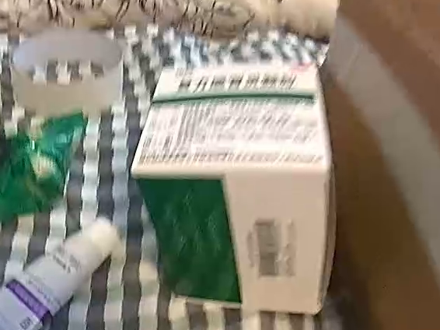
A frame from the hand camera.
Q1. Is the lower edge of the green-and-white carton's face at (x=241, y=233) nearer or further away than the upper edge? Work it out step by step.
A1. Normal (right, down, forward): (-0.13, 0.64, -0.75)
Result: further away

